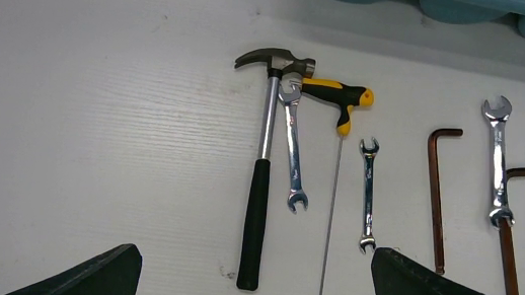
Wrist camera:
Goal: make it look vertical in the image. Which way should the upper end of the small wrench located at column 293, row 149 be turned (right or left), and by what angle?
turn it right by 4°

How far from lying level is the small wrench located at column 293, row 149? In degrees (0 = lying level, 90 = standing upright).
1°

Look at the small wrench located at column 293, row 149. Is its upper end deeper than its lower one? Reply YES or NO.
YES

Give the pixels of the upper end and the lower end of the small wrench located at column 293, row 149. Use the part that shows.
column 288, row 82 and column 298, row 213

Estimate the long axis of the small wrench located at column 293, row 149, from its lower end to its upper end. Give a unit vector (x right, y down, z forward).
x=-0.06, y=-0.96, z=0.26

